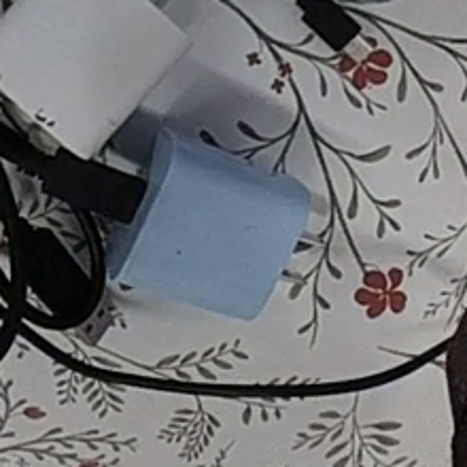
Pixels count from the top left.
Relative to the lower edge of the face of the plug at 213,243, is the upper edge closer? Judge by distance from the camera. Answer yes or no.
Yes.
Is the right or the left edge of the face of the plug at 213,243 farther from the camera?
Right.
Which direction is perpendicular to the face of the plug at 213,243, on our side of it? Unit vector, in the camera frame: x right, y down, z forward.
[0.25, 0.38, -0.89]
